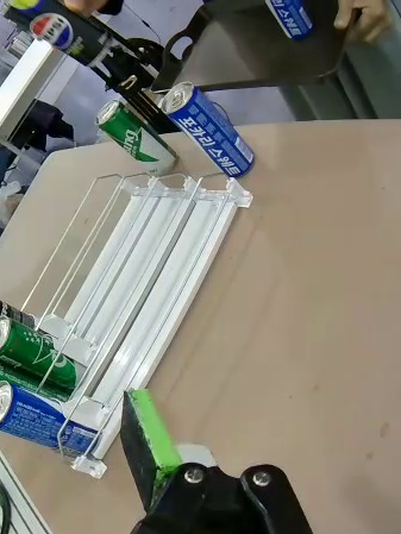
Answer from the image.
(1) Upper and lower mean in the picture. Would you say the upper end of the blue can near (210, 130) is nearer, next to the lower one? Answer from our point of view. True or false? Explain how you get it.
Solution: Ends: upper (170, 89); lower (247, 172)
Axis, lower to upper (right, down, forward): [-0.58, -0.51, -0.63]
Result: true
